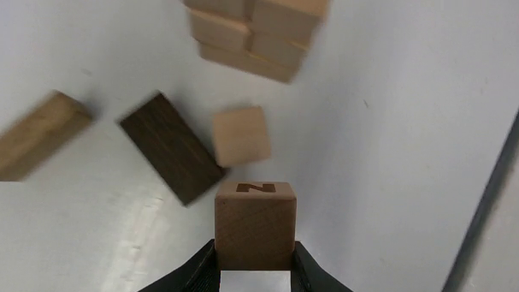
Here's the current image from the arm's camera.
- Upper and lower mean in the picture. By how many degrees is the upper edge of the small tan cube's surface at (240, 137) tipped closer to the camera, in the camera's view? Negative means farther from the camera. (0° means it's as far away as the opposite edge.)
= -5
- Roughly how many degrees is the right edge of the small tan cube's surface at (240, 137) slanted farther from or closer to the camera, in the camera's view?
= 5 degrees farther.
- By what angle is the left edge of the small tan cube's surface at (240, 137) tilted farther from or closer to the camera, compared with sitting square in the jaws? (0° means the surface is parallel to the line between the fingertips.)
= 10 degrees closer.
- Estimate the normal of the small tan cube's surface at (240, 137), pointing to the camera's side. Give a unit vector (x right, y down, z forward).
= [0.13, -0.06, -0.99]
